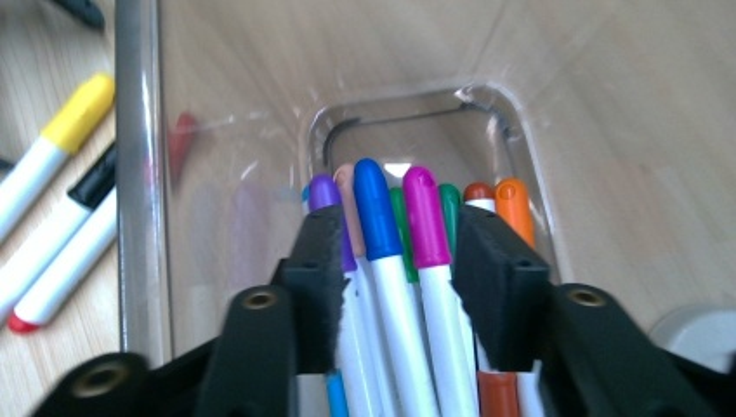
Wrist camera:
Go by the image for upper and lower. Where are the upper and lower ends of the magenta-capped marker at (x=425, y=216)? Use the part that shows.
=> (x=415, y=167) and (x=434, y=266)
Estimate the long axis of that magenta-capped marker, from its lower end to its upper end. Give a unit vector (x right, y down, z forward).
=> (-0.16, -0.96, 0.21)
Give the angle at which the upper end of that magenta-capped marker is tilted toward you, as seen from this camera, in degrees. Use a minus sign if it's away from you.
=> -10
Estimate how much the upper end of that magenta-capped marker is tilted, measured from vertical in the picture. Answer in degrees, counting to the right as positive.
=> -11
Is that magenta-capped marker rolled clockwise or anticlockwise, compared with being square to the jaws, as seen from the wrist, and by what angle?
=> Anticlockwise by 11 degrees.
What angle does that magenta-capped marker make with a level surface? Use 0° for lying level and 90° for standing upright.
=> 2 degrees.
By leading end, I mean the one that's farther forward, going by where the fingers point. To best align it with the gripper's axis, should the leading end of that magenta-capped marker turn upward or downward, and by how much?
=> Turn it downward by 60 degrees.
